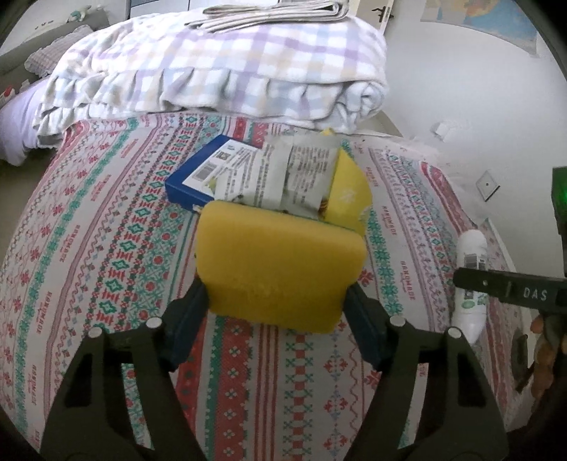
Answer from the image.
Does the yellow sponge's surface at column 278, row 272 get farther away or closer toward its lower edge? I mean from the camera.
farther away
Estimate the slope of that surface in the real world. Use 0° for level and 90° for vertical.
57°
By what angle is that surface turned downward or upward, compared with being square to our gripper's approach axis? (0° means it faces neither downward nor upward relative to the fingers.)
3° downward
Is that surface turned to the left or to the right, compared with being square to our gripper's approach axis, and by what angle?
4° to the left
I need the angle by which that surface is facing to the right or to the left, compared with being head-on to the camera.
4° to the left
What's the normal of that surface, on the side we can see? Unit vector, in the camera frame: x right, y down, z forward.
(-0.03, 0.35, -0.94)
